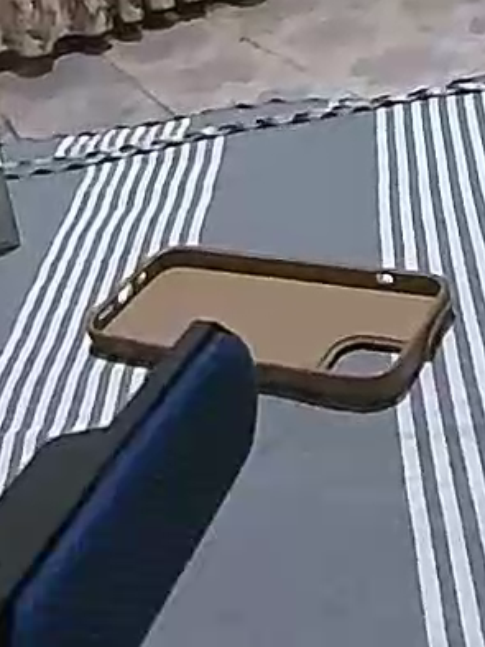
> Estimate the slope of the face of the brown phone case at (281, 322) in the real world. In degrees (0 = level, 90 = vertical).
1 degree
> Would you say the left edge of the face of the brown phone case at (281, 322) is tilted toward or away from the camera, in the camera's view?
away from the camera
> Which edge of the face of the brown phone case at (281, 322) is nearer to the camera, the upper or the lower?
the lower edge
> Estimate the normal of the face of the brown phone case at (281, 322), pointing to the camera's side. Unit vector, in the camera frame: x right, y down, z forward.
(-0.23, -0.81, -0.54)
